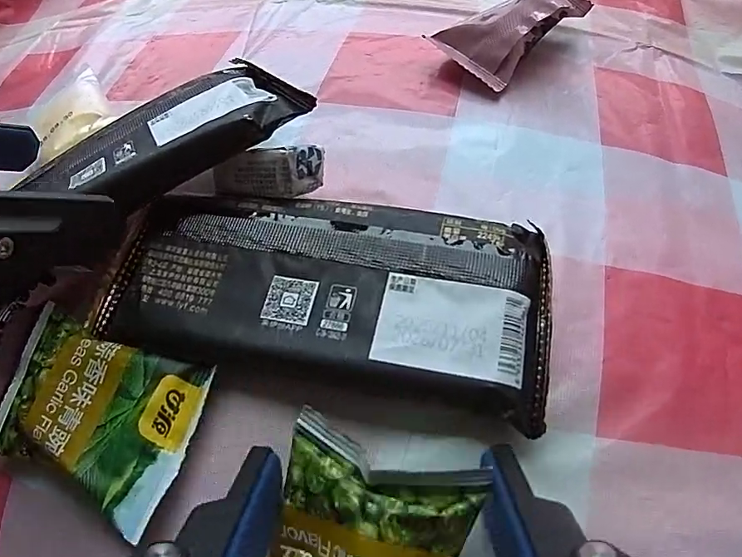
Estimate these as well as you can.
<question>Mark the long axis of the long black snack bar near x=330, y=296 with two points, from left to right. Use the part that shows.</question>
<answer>x=98, y=263 and x=562, y=332</answer>
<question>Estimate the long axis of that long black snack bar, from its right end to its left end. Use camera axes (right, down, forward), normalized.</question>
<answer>(-0.98, -0.14, 0.17)</answer>
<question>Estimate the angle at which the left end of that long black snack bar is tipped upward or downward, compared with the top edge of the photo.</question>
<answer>8° up</answer>
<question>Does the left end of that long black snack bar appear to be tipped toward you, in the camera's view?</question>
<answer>no</answer>
